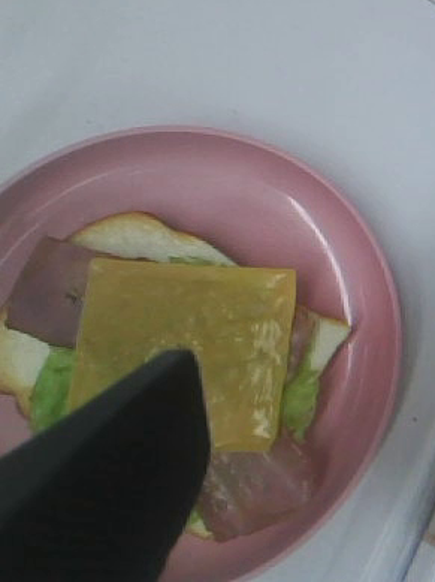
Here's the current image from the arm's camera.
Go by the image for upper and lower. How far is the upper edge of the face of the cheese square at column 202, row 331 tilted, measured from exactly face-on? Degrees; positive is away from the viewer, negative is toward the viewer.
5

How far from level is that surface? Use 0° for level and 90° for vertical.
2°.

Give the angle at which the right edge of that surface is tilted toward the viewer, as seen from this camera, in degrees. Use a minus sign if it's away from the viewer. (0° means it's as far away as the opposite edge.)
3

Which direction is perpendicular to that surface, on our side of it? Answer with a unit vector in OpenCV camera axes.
[-0.04, -0.14, -0.99]

